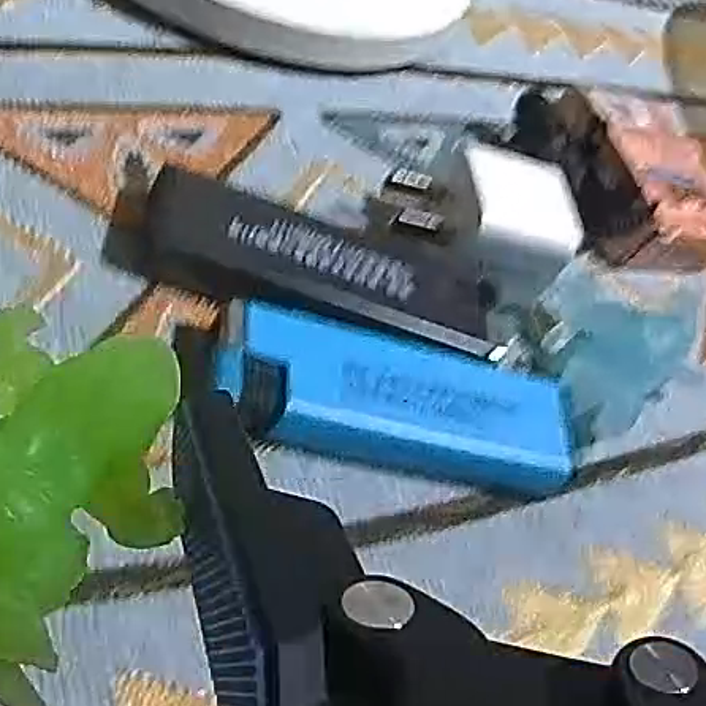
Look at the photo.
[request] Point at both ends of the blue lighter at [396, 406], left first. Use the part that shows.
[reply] [213, 354] and [578, 453]
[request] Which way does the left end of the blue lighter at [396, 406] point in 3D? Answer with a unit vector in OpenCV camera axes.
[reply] x=-0.89, y=-0.27, z=-0.36
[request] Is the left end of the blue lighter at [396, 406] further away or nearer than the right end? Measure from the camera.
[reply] nearer
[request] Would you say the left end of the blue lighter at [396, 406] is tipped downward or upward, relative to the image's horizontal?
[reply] upward
